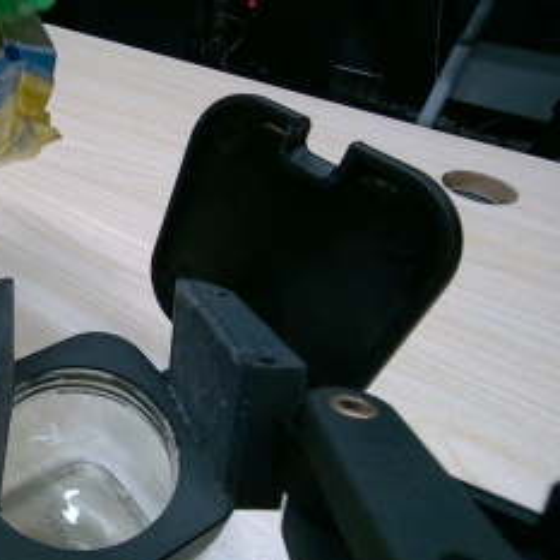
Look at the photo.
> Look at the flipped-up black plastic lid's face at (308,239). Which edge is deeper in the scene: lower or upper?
Lower.
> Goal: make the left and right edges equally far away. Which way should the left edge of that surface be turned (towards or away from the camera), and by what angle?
Turn it towards the camera by 36 degrees.
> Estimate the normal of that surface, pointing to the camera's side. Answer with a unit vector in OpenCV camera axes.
[-0.62, 0.19, -0.77]
